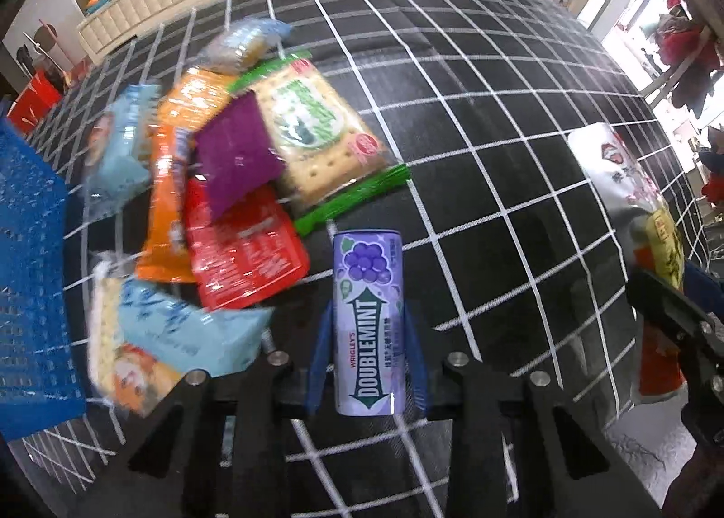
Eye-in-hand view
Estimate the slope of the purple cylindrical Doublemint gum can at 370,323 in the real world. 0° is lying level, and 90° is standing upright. 5 degrees
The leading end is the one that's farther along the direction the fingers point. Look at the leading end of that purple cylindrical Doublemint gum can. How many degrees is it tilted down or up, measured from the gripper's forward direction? up by 63 degrees
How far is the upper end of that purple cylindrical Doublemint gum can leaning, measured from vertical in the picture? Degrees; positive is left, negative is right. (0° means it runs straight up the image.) 2
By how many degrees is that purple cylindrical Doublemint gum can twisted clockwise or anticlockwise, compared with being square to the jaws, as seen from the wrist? anticlockwise by 3 degrees
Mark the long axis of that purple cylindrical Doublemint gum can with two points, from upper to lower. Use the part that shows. 366,229 and 373,416
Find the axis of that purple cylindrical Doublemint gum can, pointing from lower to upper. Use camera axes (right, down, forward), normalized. (-0.03, -0.99, 0.10)
